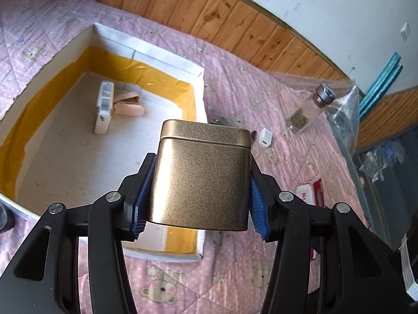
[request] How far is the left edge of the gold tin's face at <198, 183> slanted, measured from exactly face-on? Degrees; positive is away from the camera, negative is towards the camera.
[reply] -4
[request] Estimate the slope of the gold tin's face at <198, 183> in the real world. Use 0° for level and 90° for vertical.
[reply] 30 deg
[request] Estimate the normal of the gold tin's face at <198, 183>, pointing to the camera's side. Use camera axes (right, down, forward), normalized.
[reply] x=0.12, y=-0.19, z=-0.97
